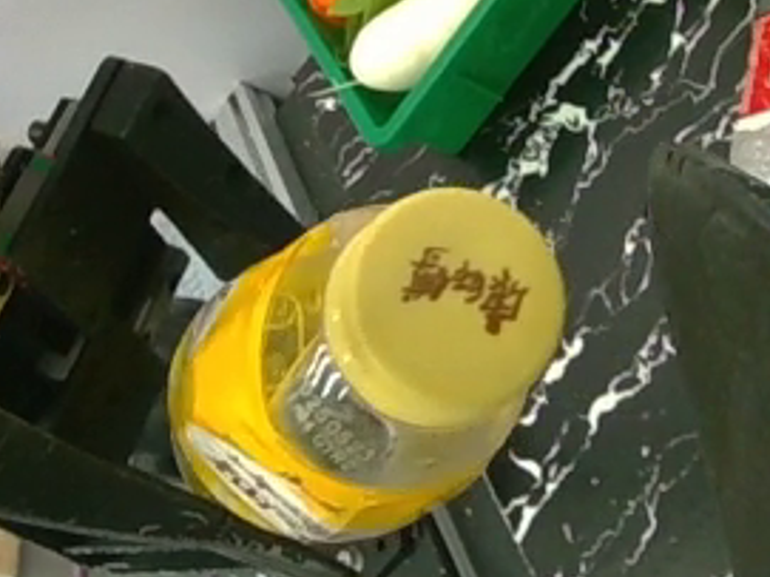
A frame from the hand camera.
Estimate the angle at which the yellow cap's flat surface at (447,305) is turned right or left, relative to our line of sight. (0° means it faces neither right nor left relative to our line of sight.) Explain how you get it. Normal (right, down, forward): x=0.20, y=-0.07, z=-0.98
Result: 15° right
